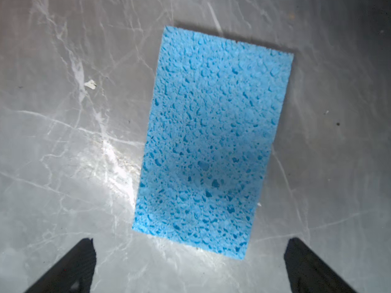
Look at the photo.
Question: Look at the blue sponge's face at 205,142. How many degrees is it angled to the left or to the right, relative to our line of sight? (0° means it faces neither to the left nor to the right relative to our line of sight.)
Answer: Left by 1 degree

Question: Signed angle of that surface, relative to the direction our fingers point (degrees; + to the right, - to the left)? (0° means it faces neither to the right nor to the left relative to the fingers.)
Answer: -5

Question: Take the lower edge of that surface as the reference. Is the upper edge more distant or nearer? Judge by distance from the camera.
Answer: Nearer

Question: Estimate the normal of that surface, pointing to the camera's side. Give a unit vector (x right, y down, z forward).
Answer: (-0.07, 0.19, -0.98)

